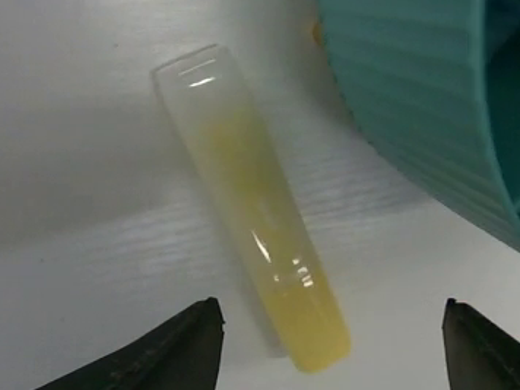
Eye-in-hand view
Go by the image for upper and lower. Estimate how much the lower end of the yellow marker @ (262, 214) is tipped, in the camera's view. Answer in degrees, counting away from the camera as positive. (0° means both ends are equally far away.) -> 25
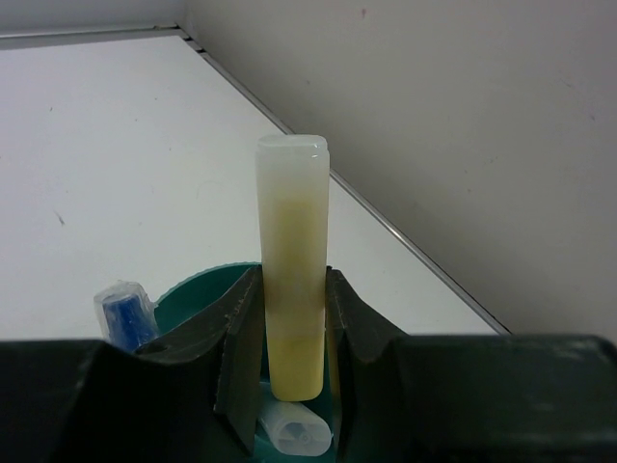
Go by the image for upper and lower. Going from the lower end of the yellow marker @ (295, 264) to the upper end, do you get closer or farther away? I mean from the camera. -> closer
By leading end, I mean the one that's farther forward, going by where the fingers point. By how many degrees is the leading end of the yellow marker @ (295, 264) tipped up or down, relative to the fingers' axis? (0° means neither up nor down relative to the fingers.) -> 61° up
